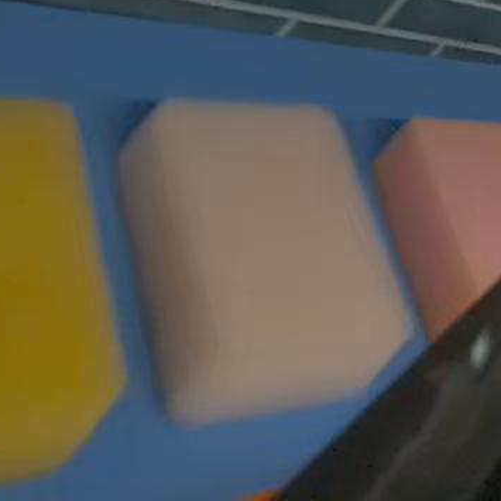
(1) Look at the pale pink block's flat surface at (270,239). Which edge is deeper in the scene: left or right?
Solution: right
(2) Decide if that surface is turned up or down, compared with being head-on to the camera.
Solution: up
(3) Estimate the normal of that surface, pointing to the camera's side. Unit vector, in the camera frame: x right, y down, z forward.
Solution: (0.45, -0.62, -0.65)
